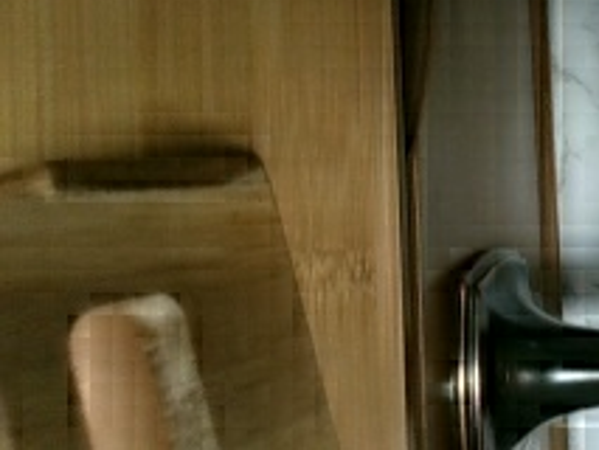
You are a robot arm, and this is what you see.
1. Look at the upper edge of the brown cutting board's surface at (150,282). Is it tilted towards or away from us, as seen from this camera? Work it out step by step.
Normal (right, down, forward): x=0.82, y=-0.23, z=-0.52
Result: away
